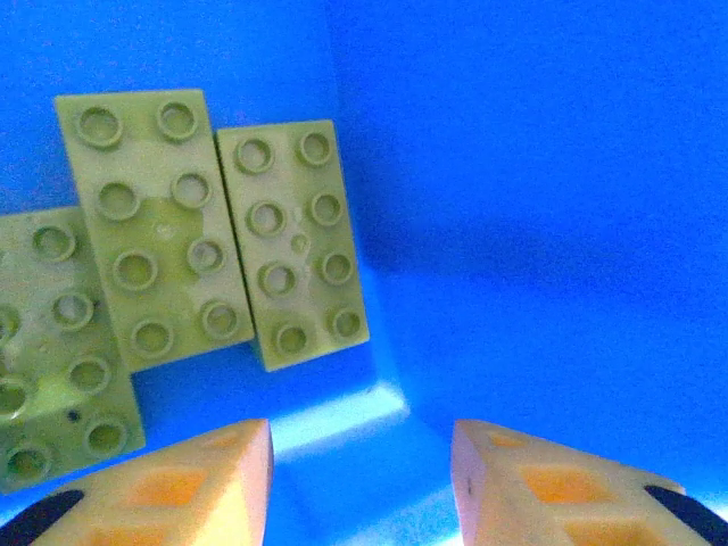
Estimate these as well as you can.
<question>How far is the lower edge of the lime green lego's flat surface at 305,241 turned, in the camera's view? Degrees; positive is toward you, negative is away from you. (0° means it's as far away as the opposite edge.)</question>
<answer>-1</answer>
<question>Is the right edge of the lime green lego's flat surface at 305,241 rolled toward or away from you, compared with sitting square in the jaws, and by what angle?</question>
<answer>25 degrees away from me</answer>
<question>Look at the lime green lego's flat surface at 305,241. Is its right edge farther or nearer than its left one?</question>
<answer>Farther</answer>
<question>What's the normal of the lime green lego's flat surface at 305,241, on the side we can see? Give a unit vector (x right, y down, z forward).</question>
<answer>(0.43, 0.07, -0.90)</answer>
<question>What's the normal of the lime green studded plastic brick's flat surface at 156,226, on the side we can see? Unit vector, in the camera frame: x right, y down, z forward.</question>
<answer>(0.42, 0.07, -0.90)</answer>
